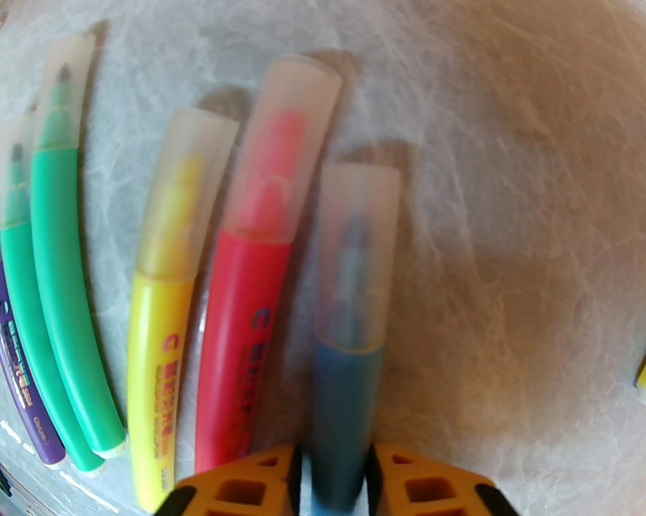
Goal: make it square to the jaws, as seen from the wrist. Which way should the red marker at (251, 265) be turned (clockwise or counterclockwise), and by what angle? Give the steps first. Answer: Ends: upper (311, 59); lower (214, 476)
Axis, lower to upper (right, down, forward): [0.26, -0.96, -0.10]
Fingers: [0.01, -0.41, 0.91]
Result: turn it 16° counterclockwise
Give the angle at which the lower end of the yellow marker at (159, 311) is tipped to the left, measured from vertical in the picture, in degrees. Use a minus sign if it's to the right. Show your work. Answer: Ends: lower (156, 512); upper (206, 111)
Result: 7
